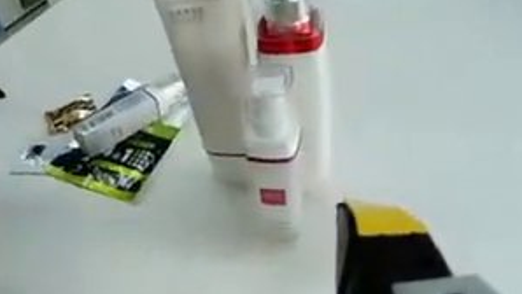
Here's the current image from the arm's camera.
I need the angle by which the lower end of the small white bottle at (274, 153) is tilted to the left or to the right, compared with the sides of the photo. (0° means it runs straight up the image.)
6 degrees right
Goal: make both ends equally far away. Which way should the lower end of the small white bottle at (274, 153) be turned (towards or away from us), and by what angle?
turn it 38 degrees towards us
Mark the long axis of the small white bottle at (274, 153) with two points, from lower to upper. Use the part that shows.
(281, 240) and (263, 66)
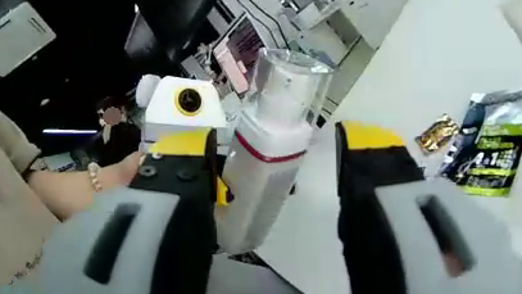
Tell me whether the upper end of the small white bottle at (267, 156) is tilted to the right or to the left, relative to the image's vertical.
right
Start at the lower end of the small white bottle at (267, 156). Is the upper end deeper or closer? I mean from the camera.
closer
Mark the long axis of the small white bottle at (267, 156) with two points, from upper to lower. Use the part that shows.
(295, 52) and (236, 255)
